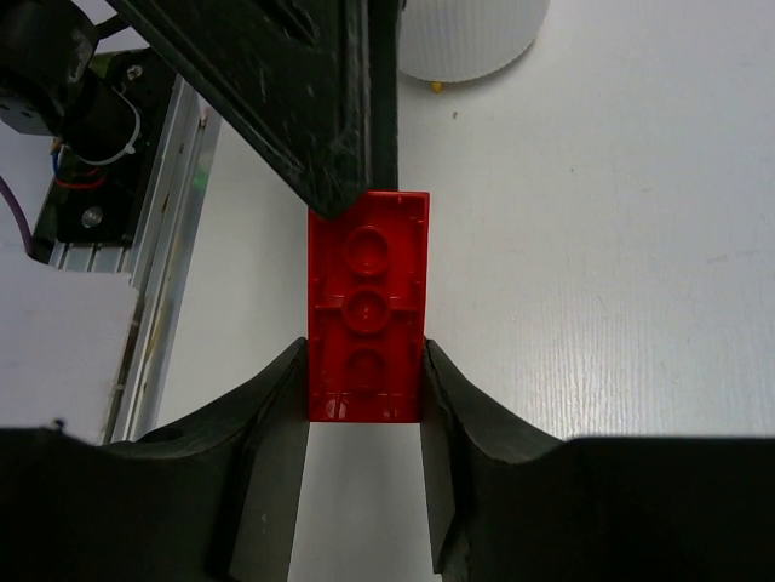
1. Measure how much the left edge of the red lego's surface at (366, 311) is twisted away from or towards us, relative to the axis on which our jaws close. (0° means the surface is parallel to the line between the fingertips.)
towards by 5 degrees
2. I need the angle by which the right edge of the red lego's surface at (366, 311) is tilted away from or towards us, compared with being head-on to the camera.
away by 2 degrees
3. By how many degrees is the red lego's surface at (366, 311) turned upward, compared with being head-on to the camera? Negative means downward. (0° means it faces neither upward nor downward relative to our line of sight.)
-9
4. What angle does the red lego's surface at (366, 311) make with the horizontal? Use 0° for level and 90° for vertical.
29 degrees
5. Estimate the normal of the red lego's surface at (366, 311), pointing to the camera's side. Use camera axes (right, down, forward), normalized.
(0.08, 0.11, -0.99)
